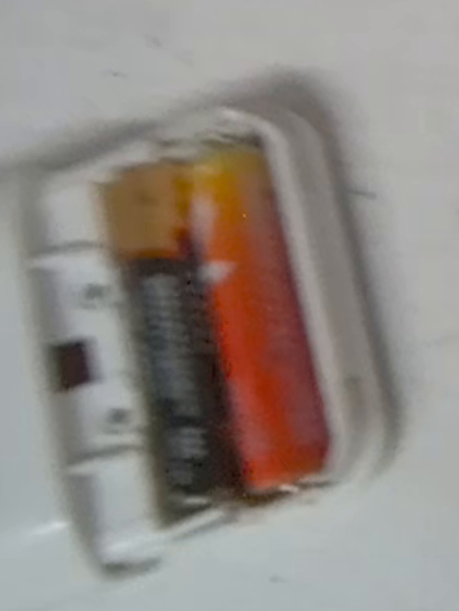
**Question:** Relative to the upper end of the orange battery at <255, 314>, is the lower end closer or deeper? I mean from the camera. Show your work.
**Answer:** Ends: lower <293, 484>; upper <219, 144>
Axis, upper to lower (right, down, forward): x=0.23, y=0.96, z=-0.17
Result: Closer

